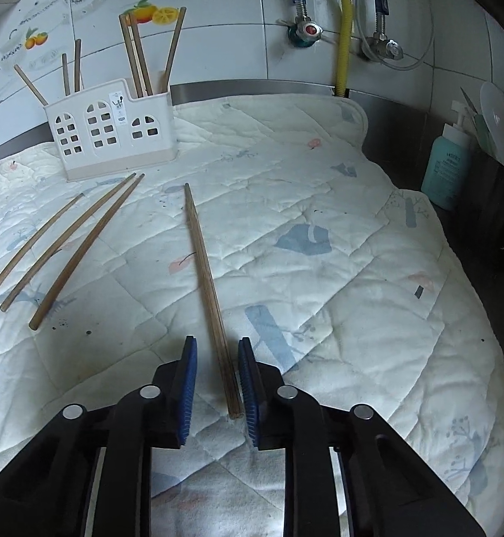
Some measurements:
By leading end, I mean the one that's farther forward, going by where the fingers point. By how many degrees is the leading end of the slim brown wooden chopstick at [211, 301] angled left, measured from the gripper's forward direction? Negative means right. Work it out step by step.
Ends: upper [185, 183]; lower [237, 417]
Axis, lower to upper (right, down, forward): (-0.28, -0.67, 0.69)
Fingers: (-0.14, -0.21, 0.97)
Result: 12
